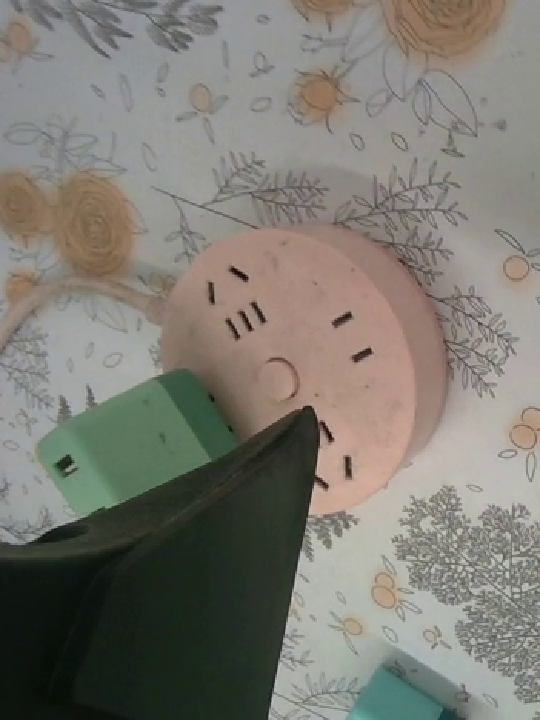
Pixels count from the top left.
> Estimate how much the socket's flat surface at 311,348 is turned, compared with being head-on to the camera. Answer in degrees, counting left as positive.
32
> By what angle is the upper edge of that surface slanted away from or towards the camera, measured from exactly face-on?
16 degrees towards.
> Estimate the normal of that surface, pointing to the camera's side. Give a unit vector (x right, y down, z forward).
x=-0.57, y=0.25, z=-0.79
